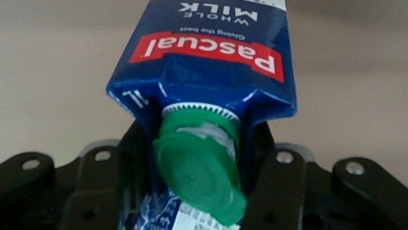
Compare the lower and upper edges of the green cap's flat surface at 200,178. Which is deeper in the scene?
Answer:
lower
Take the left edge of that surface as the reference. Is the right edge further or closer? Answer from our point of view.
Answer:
closer
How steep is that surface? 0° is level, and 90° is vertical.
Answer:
16°
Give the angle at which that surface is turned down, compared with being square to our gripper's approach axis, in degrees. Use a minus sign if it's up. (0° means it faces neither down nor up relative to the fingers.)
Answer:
14
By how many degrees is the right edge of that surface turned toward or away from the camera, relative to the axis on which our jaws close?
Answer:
18° toward
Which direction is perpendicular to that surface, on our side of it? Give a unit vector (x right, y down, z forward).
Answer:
x=-0.35, y=0.57, z=-0.75
